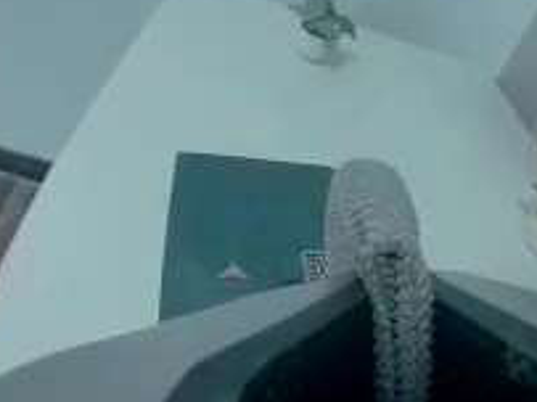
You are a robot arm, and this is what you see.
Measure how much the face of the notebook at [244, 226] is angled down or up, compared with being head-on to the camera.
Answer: 35 degrees up
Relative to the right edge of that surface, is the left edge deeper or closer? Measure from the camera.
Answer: Closer
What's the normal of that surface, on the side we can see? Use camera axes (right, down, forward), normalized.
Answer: x=0.19, y=-0.61, z=-0.77
